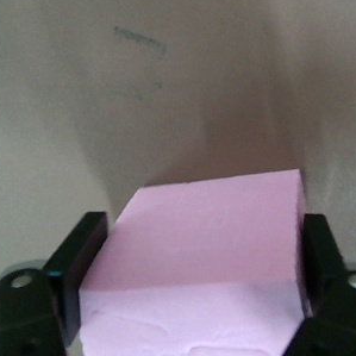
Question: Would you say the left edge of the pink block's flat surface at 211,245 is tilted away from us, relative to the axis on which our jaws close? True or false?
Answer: True.

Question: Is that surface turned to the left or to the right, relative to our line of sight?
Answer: Left.

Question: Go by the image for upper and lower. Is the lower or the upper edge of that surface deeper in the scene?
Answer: Upper.

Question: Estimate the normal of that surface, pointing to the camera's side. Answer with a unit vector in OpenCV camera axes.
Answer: (-0.21, -0.89, -0.41)

